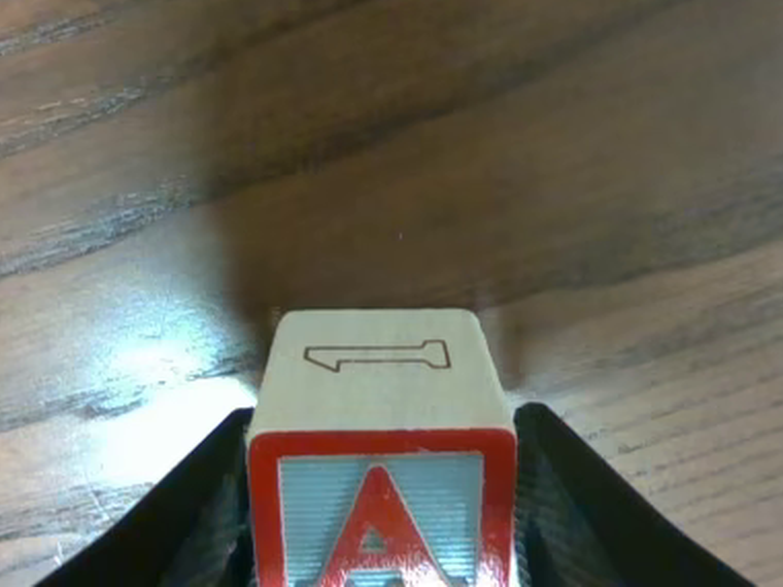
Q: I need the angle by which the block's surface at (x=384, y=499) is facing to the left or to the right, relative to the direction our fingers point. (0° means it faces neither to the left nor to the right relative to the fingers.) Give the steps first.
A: Normal (right, down, forward): x=0.05, y=0.28, z=-0.96
Fingers: x=-0.01, y=-0.52, z=0.85
Result: right by 3°
